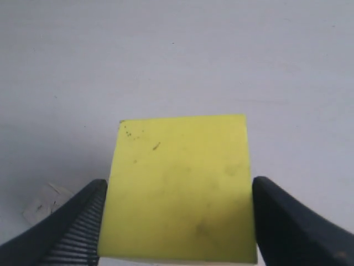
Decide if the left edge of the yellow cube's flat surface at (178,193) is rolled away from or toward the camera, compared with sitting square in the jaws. Away.
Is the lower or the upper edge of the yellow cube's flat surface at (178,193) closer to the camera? Lower.
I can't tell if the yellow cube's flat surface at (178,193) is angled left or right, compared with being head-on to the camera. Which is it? Left.
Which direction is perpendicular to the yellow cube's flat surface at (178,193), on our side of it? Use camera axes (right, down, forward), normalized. x=-0.20, y=-0.49, z=-0.85
